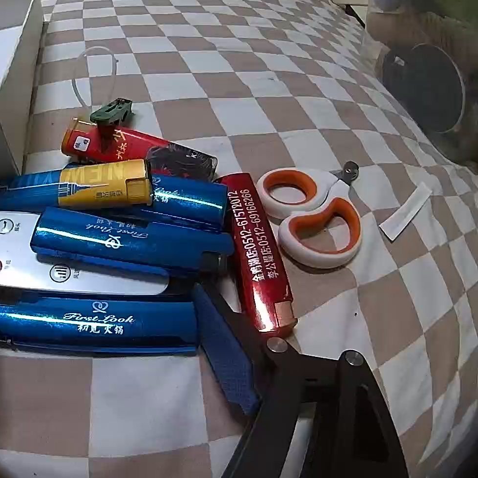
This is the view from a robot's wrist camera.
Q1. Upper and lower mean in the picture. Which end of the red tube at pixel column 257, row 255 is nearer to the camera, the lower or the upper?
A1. The lower end.

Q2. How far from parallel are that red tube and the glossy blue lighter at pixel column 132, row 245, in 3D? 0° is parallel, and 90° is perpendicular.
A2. 83°.

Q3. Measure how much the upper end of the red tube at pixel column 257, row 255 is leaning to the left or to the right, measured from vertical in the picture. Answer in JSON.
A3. {"direction": "left", "degrees": 12}

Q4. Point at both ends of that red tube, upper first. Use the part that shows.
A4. column 235, row 172 and column 271, row 339

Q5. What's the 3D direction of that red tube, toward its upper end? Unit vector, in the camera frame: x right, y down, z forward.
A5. (-0.19, -0.82, 0.53)

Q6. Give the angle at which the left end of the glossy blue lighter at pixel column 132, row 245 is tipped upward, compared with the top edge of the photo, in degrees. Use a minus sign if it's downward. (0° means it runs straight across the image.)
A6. 7

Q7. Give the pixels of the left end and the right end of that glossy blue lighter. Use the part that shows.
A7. column 32, row 230 and column 233, row 256

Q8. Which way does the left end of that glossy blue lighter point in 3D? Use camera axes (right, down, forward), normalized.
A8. (-0.95, -0.11, -0.29)

